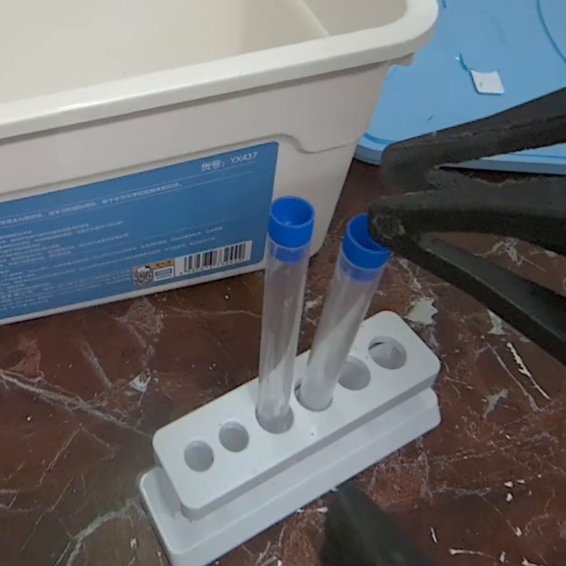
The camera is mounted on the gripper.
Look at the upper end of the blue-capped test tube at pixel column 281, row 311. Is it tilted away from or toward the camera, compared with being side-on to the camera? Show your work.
Ends: upper column 291, row 196; lower column 271, row 432
Axis, lower to upper (right, down, forward): [0.07, -0.65, -0.75]
Result: Toward.

